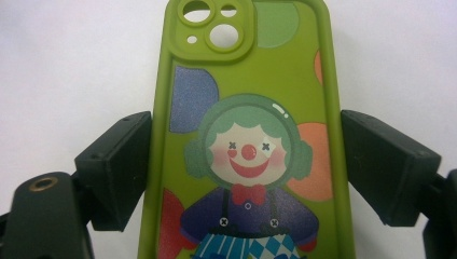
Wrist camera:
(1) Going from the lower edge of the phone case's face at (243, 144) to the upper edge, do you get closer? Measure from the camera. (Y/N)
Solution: N
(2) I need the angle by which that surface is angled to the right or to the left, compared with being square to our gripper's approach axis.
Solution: 1 deg to the left
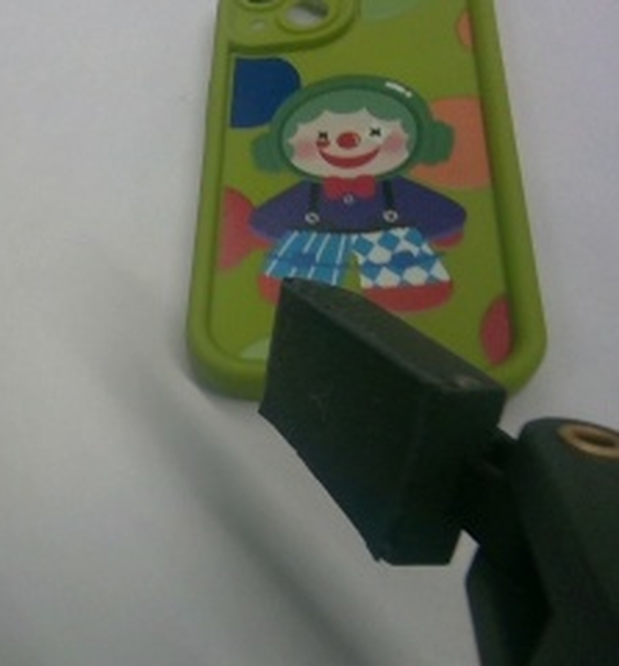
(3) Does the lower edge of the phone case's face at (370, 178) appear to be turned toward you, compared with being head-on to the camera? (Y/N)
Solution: Y
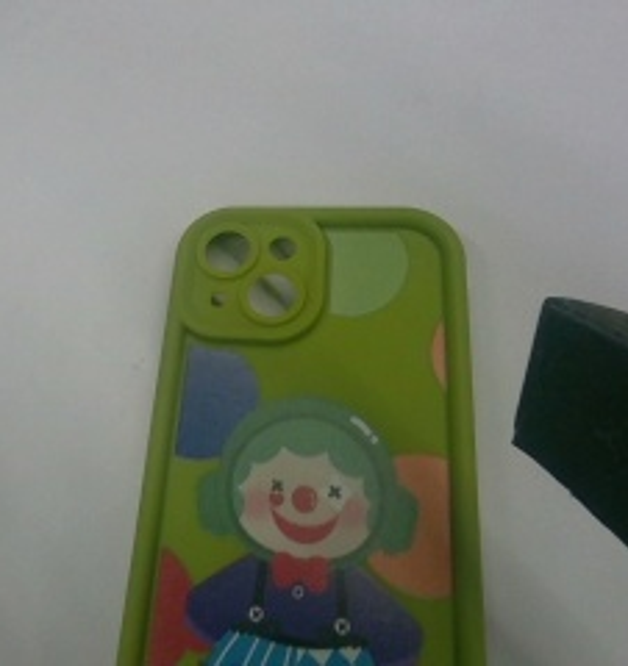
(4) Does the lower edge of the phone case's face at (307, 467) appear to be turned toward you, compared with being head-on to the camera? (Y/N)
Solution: Y
